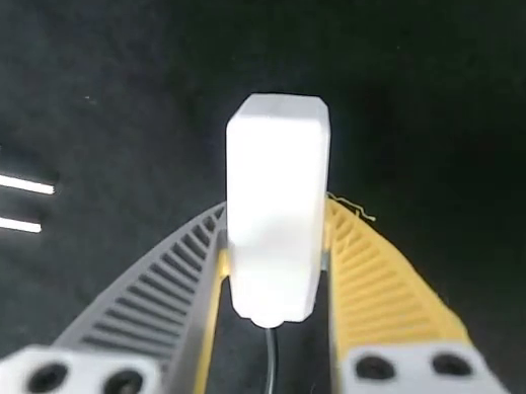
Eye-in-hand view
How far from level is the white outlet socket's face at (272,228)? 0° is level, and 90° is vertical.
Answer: 6°
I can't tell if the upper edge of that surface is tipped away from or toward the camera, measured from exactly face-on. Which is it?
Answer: Toward the camera
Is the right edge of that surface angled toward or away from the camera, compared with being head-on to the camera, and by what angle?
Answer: Toward the camera by 8°
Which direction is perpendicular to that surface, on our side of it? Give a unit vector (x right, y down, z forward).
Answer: (-0.14, 0.50, -0.86)
